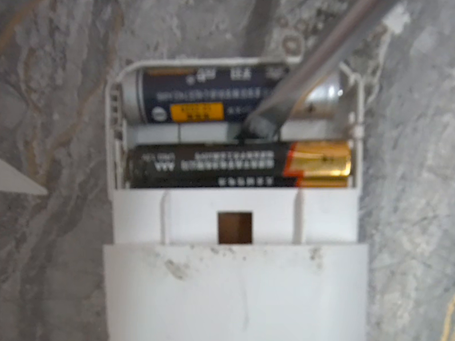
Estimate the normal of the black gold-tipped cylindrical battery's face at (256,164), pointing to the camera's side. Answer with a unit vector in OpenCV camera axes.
x=-0.04, y=-0.18, z=-0.98
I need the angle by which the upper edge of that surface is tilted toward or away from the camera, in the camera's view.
away by 11°
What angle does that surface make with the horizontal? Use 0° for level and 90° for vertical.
4°
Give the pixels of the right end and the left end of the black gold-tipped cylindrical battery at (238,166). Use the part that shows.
(351,163) and (126,169)
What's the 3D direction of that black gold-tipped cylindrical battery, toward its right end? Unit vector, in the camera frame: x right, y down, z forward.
x=1.00, y=-0.03, z=-0.04
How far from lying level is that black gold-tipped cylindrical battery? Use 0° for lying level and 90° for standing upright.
1°
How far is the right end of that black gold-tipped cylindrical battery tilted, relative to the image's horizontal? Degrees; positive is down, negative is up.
-2
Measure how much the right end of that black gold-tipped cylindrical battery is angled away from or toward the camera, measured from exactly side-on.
toward by 1°
